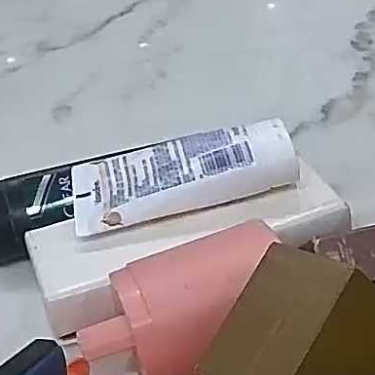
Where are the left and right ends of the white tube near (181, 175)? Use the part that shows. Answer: (68, 202) and (295, 149)
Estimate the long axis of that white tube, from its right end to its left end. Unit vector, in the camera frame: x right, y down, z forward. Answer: [-0.97, 0.23, 0.12]
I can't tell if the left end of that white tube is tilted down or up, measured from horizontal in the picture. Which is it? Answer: Down.
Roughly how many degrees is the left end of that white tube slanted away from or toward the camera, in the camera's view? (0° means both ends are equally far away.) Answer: Away by 7°.
